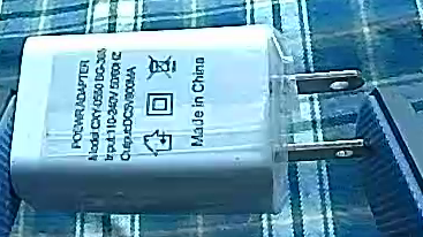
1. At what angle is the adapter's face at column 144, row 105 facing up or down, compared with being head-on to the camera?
22° up
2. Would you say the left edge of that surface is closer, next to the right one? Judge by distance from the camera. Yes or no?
No
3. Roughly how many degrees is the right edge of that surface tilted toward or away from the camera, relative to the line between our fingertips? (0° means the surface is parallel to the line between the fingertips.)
5° toward
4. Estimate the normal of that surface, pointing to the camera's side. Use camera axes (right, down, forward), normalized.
x=-0.08, y=-0.35, z=-0.94
